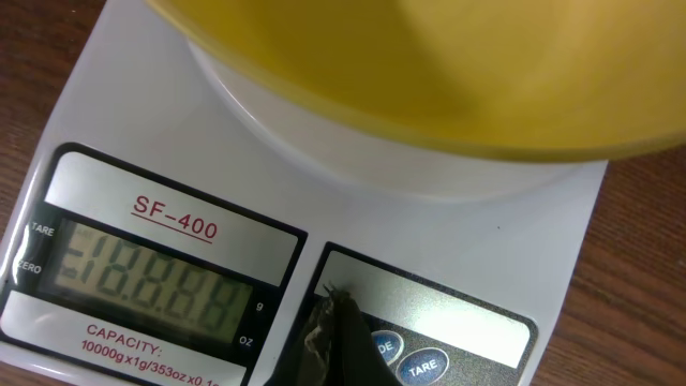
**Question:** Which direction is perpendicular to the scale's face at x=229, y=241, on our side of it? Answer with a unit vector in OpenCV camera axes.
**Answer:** x=0.08, y=0.04, z=-1.00

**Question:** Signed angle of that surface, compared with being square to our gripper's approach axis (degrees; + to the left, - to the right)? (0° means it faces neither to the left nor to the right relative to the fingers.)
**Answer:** -5

